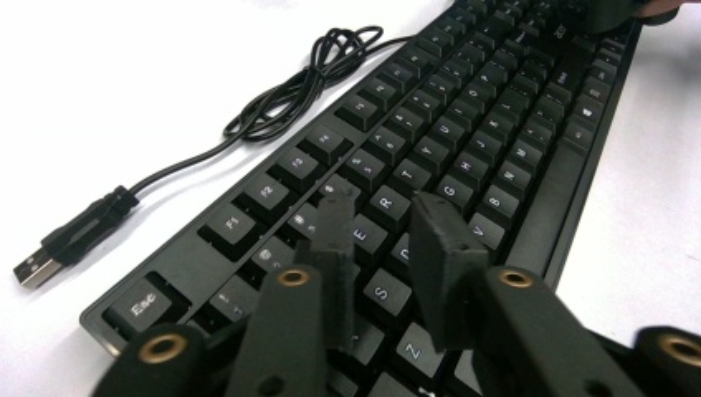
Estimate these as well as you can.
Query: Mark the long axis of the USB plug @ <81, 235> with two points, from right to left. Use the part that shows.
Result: <132, 194> and <20, 283>
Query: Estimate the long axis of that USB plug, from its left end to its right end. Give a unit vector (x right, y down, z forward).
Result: x=0.59, y=-0.68, z=0.44
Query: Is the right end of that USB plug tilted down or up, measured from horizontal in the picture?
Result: Up.
